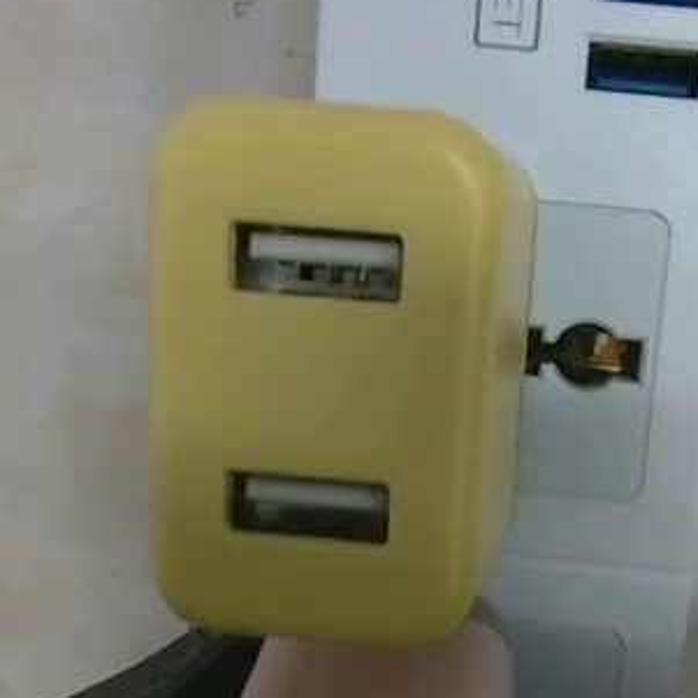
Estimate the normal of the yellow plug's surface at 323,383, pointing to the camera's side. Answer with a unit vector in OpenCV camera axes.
x=-0.22, y=0.09, z=-0.97
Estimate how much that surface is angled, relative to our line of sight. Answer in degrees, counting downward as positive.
8
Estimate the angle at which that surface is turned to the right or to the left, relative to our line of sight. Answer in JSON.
{"direction": "left", "degrees": 14}
